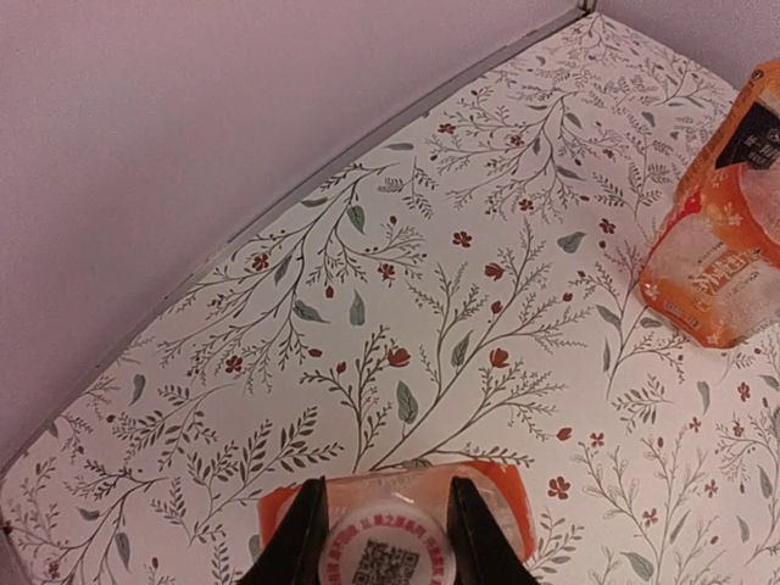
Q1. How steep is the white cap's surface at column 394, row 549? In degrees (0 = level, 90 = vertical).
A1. 6°

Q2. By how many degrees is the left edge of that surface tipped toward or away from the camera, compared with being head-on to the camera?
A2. 1° away from the camera

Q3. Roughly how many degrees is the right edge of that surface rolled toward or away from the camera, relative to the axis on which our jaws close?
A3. 1° toward the camera

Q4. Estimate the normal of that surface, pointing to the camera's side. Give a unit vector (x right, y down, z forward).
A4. (-0.02, -0.56, -0.83)

